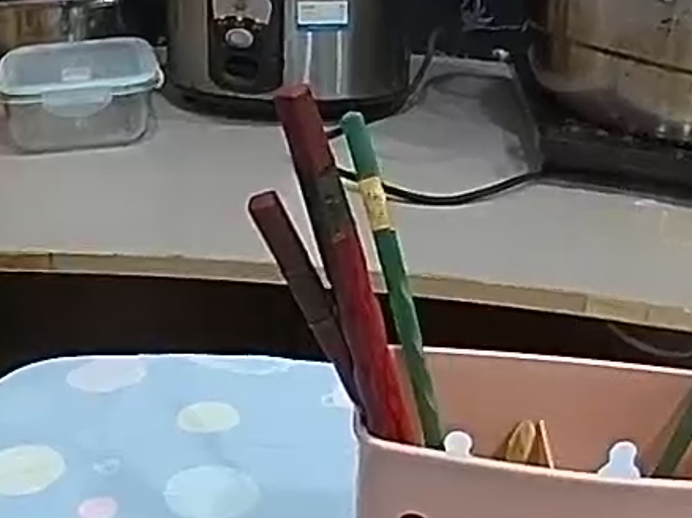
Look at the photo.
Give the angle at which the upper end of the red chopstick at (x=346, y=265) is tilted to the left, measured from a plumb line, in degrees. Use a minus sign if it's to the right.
16

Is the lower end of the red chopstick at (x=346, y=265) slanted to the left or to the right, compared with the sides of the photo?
right

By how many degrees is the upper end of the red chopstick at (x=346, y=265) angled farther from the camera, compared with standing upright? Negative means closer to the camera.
-7

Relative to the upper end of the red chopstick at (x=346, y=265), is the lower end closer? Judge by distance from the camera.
no

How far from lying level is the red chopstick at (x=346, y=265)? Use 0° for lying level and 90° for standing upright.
73 deg

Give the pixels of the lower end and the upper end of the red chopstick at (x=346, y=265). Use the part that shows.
(x=398, y=448) and (x=287, y=84)

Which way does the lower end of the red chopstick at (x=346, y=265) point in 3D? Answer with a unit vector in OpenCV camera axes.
x=0.24, y=0.84, z=0.49

